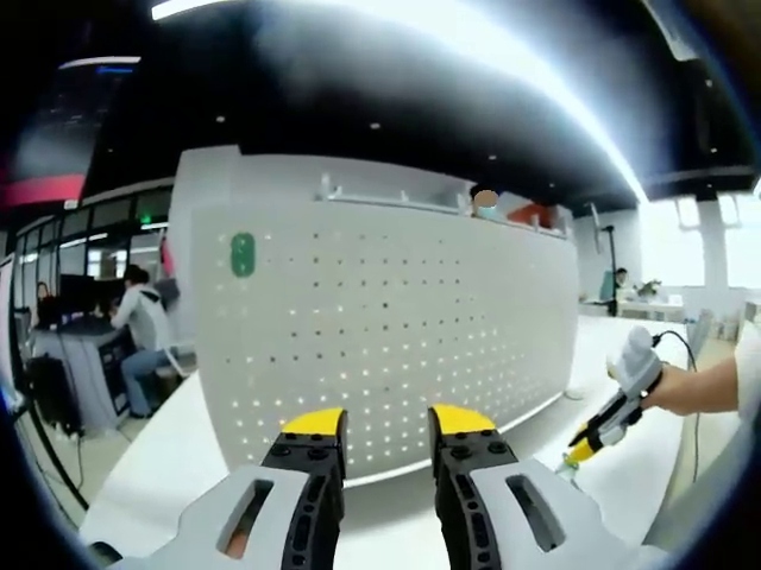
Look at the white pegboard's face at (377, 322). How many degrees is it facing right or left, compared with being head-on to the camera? 21 deg right
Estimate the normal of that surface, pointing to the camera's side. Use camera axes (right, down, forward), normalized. (0.36, 0.01, -0.93)
